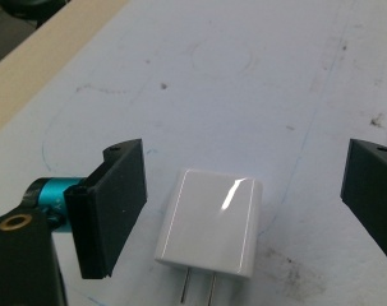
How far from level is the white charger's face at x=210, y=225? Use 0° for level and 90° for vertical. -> 2°
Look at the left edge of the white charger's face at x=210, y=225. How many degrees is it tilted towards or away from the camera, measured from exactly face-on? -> 4° away
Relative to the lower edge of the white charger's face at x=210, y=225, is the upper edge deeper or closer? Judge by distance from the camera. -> deeper
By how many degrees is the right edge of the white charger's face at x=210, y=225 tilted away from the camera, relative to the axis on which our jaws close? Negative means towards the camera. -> -2
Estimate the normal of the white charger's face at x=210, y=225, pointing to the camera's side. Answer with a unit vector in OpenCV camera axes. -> [-0.12, -0.47, -0.87]
